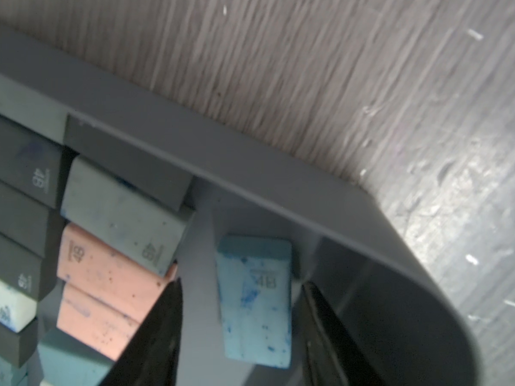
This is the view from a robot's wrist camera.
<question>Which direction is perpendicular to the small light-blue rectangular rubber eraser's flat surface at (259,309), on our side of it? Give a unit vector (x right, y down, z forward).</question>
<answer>(-0.21, 0.43, -0.88)</answer>
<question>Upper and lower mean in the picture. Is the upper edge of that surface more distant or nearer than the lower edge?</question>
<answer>Nearer</answer>
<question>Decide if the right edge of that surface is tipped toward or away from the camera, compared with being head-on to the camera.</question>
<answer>Toward</answer>
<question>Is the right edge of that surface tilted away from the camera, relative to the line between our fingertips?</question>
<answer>No</answer>
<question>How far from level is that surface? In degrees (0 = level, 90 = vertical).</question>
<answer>4°</answer>
